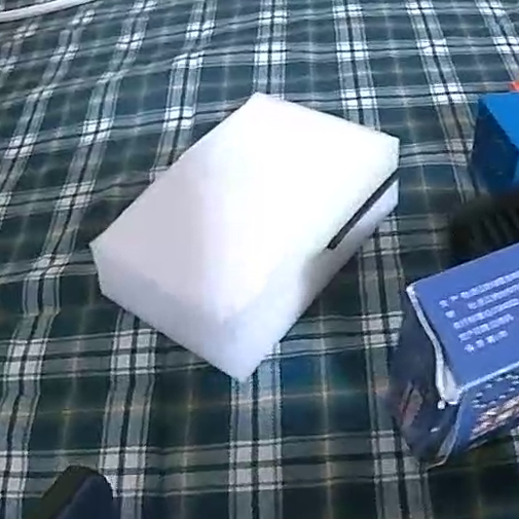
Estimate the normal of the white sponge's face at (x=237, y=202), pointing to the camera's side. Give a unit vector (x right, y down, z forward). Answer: [-0.14, -0.60, -0.79]
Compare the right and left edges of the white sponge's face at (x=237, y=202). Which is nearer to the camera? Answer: right
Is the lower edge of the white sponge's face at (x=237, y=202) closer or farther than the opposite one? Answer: closer
